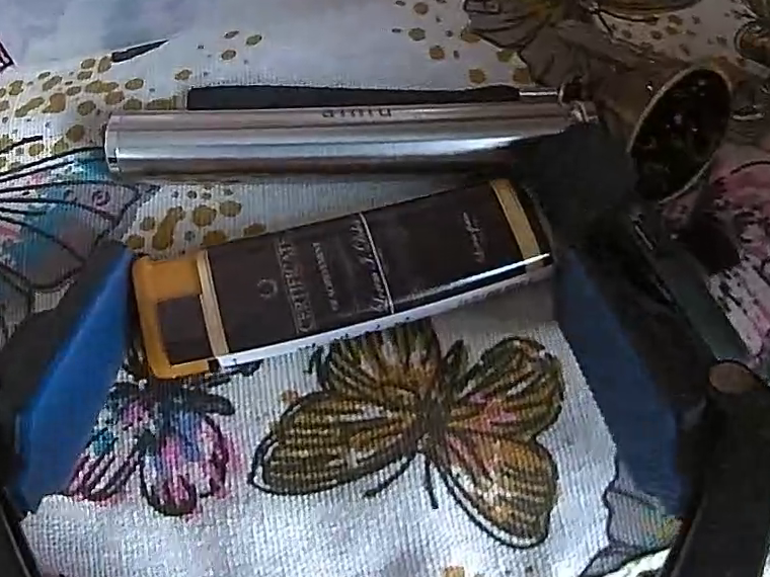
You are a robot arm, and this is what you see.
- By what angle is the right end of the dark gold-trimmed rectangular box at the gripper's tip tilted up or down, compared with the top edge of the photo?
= 15 deg up
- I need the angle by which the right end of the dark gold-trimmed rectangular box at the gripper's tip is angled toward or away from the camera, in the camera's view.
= 6 deg away from the camera
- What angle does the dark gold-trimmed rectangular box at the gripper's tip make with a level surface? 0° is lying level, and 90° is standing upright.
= 0 deg
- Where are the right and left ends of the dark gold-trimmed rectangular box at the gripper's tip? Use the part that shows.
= (541, 217) and (137, 325)
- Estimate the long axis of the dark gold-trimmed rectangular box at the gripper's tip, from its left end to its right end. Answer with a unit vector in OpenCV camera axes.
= x=0.95, y=-0.27, z=0.16
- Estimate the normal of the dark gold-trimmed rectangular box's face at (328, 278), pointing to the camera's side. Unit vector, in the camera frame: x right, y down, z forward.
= x=0.09, y=-0.26, z=-0.96
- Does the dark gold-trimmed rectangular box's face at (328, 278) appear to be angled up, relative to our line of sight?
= yes
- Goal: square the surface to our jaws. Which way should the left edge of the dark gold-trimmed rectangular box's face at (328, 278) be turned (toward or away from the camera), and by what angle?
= turn it 2 deg away from the camera
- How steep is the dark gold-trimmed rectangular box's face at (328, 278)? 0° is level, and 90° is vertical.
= 5 deg
